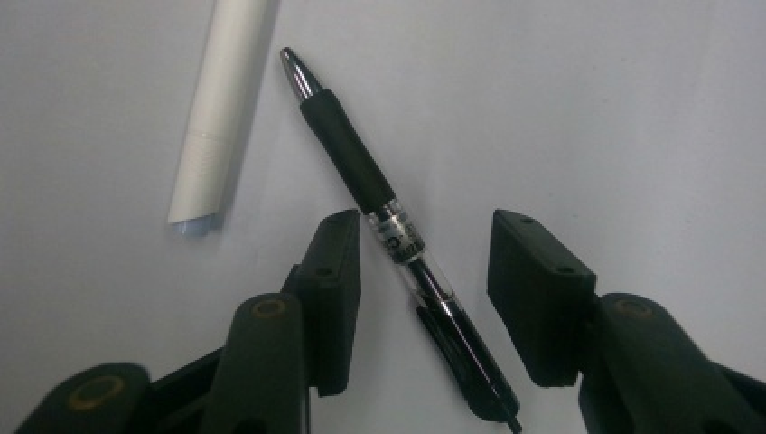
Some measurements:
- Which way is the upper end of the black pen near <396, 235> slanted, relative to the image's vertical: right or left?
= Left
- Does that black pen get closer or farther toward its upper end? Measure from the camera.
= Closer
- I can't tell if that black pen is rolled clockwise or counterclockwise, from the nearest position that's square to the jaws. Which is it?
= Counterclockwise
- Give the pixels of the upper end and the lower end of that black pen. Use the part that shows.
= <284, 48> and <515, 433>
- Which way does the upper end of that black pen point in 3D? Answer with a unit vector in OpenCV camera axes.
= (-0.51, -0.84, -0.17)
